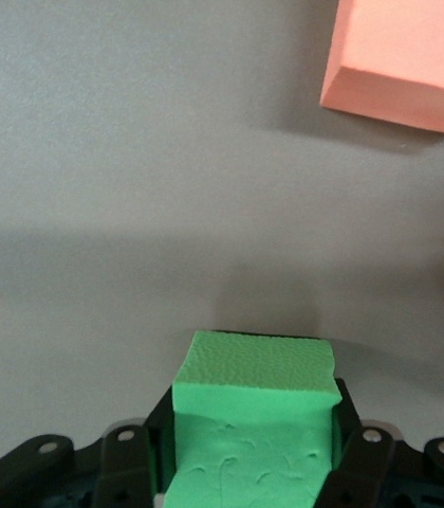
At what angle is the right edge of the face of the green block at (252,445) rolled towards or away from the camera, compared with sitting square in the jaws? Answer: Away by 4°
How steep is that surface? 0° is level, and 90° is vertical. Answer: 9°
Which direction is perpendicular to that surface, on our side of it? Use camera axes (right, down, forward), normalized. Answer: (-0.08, 0.03, -1.00)
